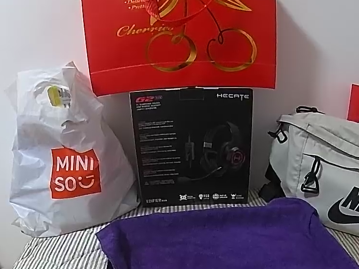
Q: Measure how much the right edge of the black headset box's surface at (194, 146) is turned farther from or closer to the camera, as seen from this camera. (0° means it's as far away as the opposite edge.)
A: farther by 4 degrees
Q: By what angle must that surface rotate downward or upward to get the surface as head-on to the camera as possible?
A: turn it up by 15 degrees
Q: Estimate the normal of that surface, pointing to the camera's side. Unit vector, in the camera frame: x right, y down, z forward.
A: (0.02, 0.22, -0.98)
